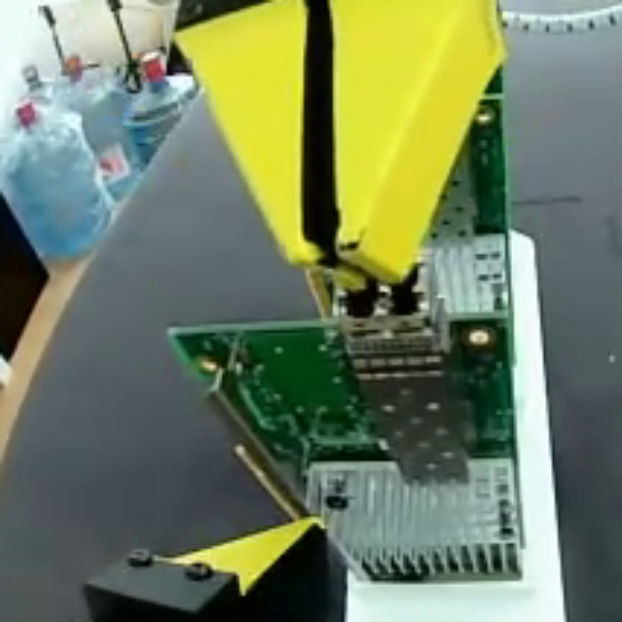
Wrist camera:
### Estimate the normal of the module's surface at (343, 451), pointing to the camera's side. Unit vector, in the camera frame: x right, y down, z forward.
(-0.19, 0.66, -0.73)

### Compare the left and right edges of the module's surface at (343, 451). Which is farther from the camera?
The left edge.

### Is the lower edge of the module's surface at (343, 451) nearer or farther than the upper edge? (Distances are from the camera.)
Farther.

